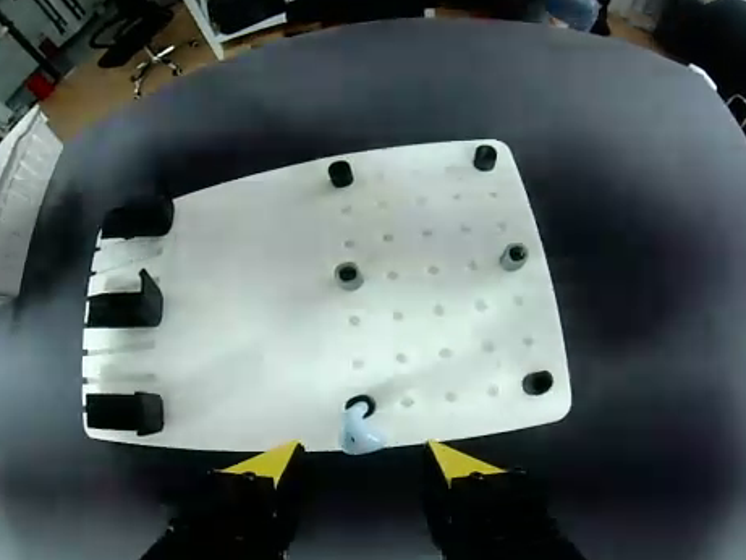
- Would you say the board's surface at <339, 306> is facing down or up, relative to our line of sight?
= Up.
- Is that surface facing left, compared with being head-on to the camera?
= Yes.
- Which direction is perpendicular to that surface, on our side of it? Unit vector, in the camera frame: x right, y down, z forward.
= [-0.11, -0.32, -0.94]
